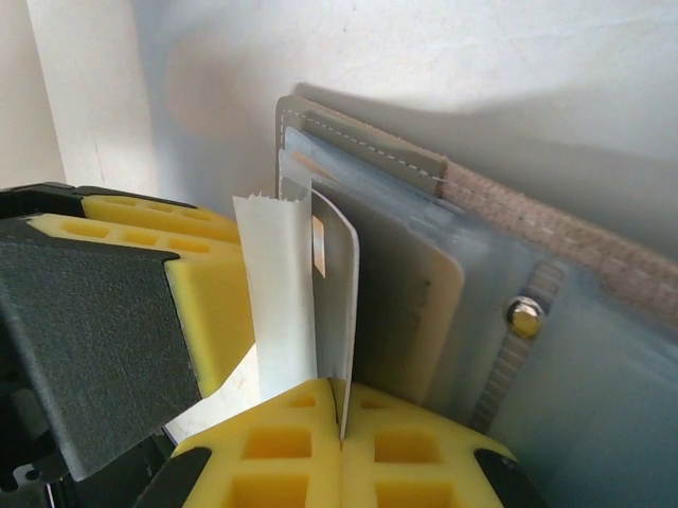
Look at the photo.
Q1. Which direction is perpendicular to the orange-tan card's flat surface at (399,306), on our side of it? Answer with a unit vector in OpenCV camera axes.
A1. (-0.77, 0.23, -0.60)

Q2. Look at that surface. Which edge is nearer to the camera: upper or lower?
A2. the upper edge

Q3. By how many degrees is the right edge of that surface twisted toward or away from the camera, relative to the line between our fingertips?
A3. toward the camera by 50 deg

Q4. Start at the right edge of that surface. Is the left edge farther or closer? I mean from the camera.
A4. farther

